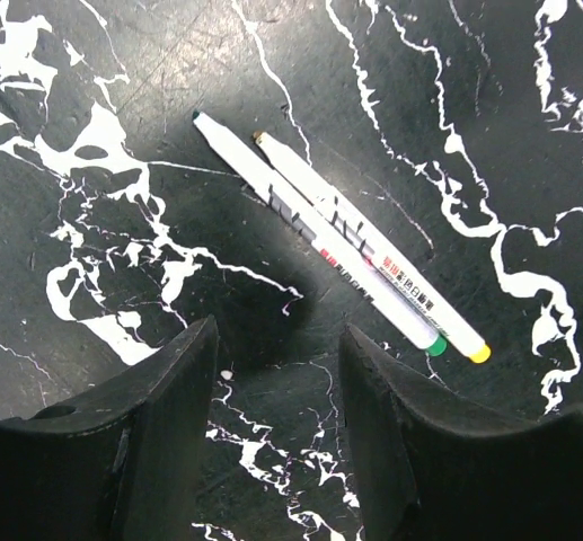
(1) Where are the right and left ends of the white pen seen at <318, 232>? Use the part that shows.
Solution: <440, 354> and <195, 111>
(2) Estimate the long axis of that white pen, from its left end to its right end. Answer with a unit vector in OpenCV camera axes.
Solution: (0.70, 0.65, 0.31)
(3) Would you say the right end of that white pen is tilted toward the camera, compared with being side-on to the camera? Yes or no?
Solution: no
